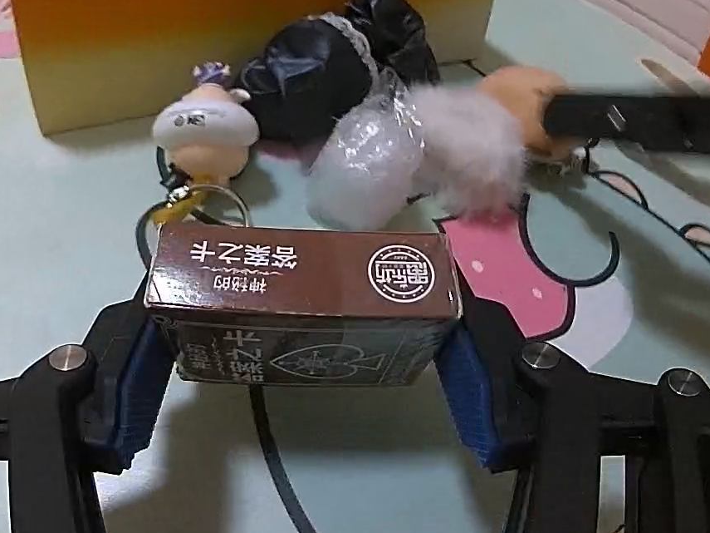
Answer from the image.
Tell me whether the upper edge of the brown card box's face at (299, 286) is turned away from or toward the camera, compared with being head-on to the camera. Away
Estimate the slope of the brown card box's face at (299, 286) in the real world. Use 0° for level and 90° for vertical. 13 degrees
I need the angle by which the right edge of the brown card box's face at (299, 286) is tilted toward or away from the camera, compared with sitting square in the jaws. 2 degrees away
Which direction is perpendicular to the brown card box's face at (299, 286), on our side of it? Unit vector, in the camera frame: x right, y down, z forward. (0.13, -0.46, -0.88)
